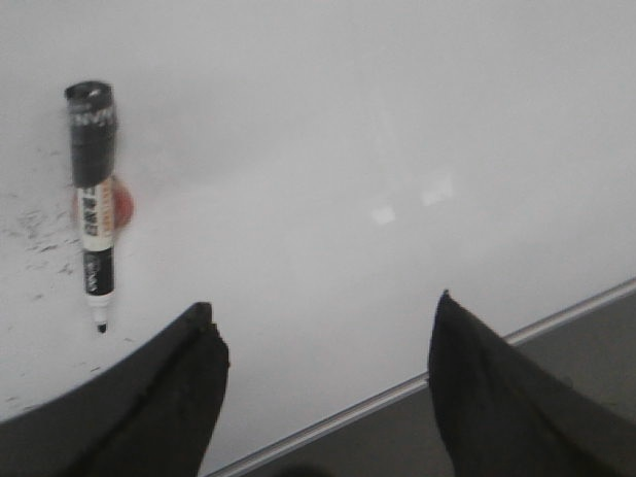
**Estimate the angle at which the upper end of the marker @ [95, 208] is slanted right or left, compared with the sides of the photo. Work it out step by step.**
Ends: upper [89, 81]; lower [100, 332]
Result: 3 degrees left.

